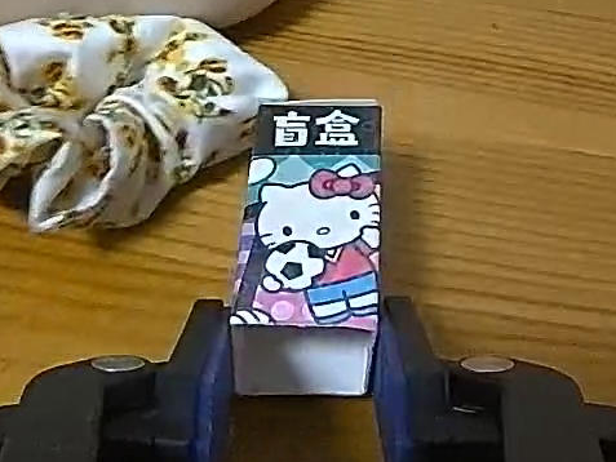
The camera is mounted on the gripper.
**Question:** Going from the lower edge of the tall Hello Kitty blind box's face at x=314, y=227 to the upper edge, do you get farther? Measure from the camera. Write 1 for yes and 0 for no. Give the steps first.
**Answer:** Normal (right, down, forward): (-0.05, -0.61, -0.79)
Result: 1

